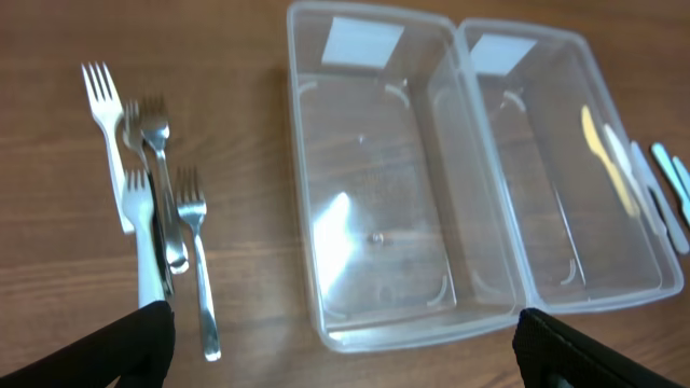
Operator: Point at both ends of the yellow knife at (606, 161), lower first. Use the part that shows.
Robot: (636, 216) and (577, 109)
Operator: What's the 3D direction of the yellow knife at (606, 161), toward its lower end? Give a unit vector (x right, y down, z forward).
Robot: x=0.16, y=0.89, z=-0.43
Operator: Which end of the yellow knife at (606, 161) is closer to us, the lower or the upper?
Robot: Lower.
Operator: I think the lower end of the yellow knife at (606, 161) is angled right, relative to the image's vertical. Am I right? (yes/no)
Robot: Yes.
